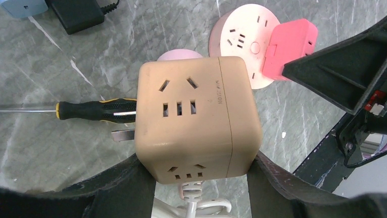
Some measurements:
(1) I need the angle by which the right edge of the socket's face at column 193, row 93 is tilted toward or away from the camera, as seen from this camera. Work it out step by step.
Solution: Normal (right, down, forward): x=-0.08, y=-0.44, z=-0.90
Result: toward by 5°
